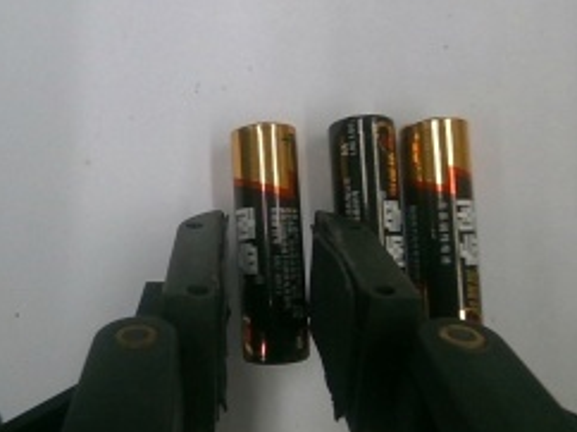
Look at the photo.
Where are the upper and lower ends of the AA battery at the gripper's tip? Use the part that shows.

x=259, y=122 and x=279, y=362

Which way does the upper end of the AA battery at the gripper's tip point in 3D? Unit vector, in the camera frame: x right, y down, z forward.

x=-0.09, y=-0.99, z=0.08

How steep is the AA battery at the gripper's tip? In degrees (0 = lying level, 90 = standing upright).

0°

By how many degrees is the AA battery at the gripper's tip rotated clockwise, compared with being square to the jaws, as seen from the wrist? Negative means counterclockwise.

-5

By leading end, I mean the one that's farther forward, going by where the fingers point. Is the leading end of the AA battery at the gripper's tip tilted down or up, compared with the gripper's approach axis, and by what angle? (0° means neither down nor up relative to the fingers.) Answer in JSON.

{"direction": "up", "degrees": 70}

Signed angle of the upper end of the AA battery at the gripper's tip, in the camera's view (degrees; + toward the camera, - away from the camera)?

-2

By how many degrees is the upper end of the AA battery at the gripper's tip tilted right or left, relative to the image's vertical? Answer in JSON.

{"direction": "left", "degrees": 5}

